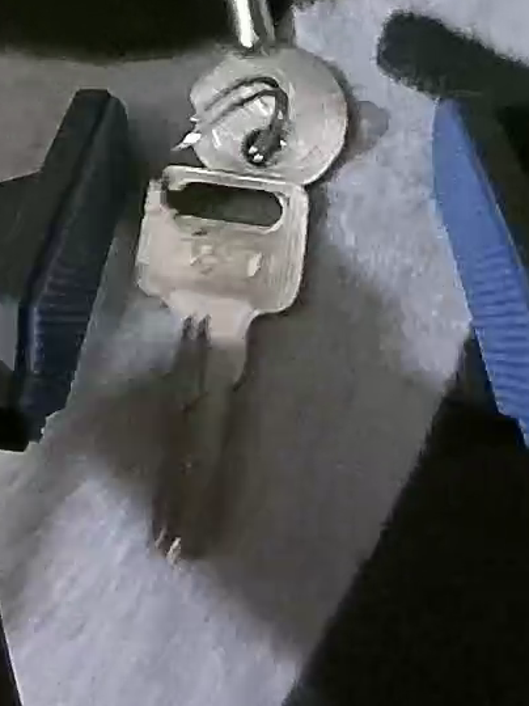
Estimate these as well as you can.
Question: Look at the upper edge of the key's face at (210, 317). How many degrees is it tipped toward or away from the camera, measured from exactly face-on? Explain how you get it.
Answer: Normal (right, down, forward): [-0.03, -0.06, -1.00]
Result: Away from the camera by 6°.

